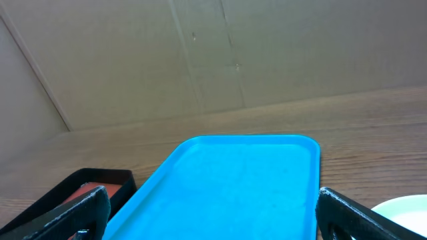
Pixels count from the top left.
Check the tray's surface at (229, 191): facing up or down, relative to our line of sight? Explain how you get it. Normal (right, down, forward): x=-0.28, y=-0.86, z=-0.42
Result: up
